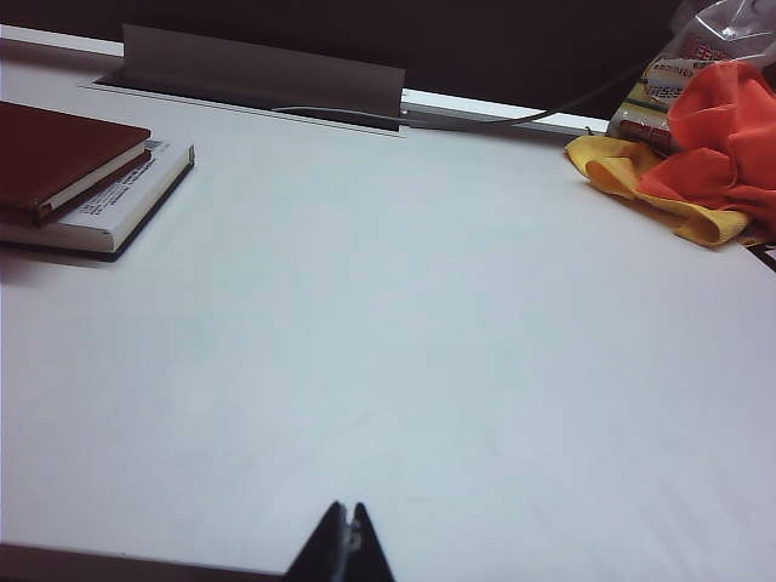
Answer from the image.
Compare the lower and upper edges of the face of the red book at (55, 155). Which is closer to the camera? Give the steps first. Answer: Normal (right, down, forward): (0.16, -0.81, -0.56)
Result: lower
